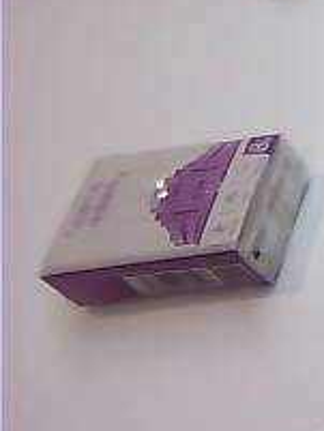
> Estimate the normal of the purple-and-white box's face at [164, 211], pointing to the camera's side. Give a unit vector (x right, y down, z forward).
x=-0.52, y=-0.60, z=-0.61
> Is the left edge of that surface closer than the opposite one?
No
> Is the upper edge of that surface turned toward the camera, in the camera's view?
No
